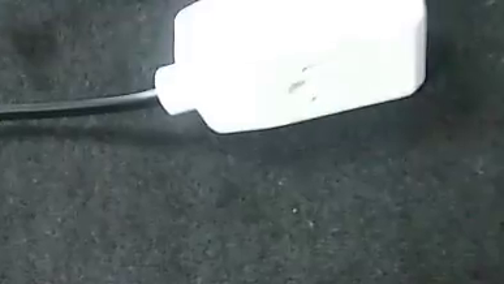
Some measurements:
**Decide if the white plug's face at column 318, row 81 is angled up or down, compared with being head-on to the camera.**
Down.

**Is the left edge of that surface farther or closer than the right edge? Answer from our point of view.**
Closer.

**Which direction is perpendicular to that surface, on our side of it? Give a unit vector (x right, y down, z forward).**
[0.15, 0.67, -0.72]

